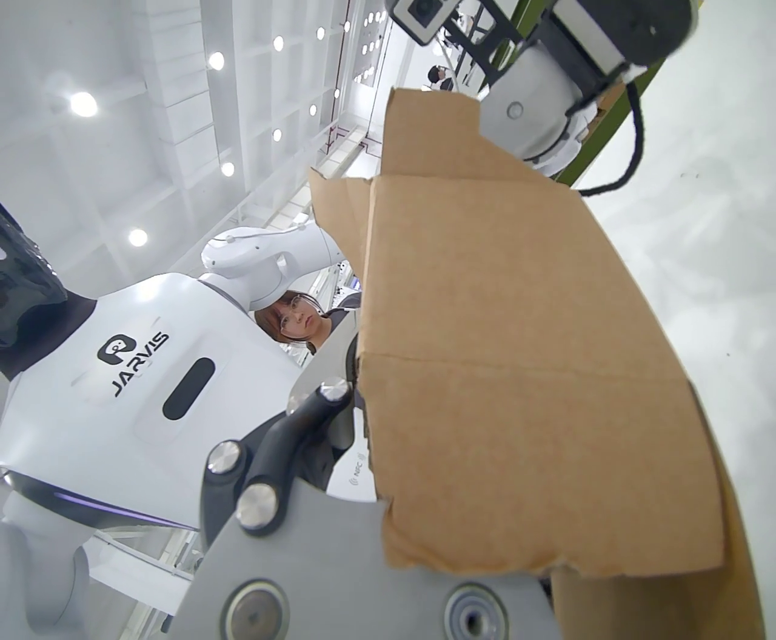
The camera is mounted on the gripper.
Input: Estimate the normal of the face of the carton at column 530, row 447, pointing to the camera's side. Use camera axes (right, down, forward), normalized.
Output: (0.04, -0.40, -0.92)
